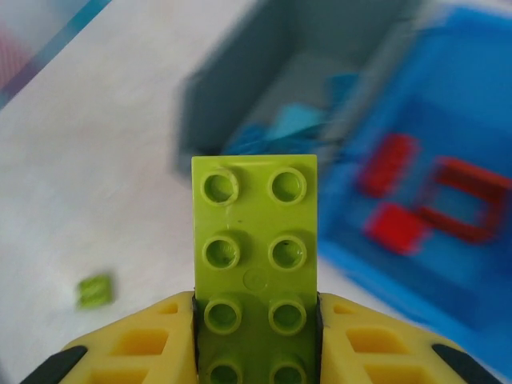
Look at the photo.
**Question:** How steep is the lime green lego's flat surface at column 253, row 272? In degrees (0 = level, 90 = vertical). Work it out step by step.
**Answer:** Normal (right, down, forward): (-0.02, -0.01, -1.00)
Up: (-0.20, -0.35, -0.92)
Result: 23 degrees

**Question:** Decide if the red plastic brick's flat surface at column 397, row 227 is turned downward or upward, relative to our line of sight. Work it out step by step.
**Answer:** Normal (right, down, forward): (-0.22, -0.28, -0.93)
Result: up

